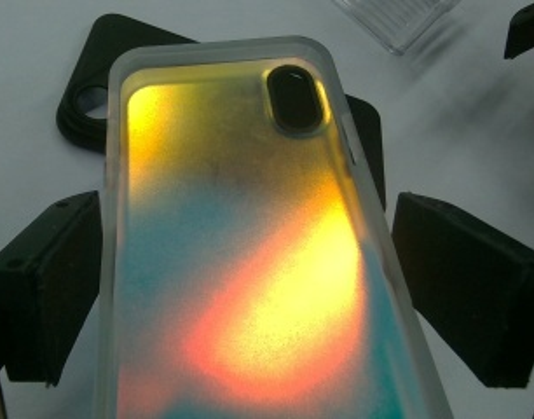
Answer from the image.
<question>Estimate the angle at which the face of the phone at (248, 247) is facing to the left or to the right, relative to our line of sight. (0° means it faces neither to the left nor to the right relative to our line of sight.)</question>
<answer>to the right by 4 degrees</answer>
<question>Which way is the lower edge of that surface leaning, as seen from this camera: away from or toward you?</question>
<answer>toward me</answer>
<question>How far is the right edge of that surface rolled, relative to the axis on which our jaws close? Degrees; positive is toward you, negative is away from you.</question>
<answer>1</answer>
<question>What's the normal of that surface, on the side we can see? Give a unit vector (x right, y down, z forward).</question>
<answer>x=0.11, y=-0.44, z=-0.89</answer>
